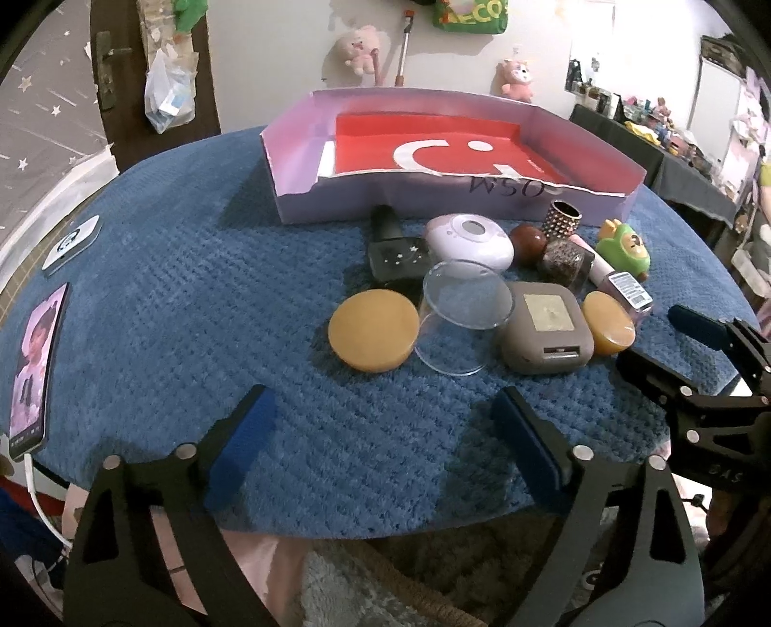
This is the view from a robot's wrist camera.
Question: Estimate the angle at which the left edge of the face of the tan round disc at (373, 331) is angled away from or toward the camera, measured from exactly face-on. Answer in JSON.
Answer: {"direction": "away", "degrees": 5}

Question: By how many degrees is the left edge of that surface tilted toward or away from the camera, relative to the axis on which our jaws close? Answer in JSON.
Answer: {"direction": "away", "degrees": 4}

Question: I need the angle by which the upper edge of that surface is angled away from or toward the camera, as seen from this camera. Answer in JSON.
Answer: {"direction": "away", "degrees": 30}

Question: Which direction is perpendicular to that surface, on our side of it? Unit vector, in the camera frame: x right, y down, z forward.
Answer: [-0.05, -0.55, -0.83]

